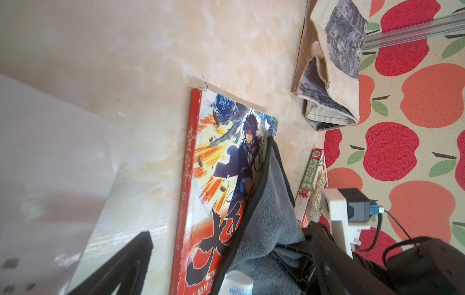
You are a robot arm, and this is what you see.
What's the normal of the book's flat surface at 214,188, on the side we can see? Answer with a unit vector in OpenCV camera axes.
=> [0.72, 0.09, -0.68]
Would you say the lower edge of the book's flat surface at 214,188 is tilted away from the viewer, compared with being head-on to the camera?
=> yes
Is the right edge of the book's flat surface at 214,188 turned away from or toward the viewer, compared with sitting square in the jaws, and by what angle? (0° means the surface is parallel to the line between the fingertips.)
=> 46 deg away
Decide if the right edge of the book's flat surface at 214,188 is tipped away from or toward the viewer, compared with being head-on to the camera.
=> away
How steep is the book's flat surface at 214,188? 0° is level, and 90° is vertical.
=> 3 deg
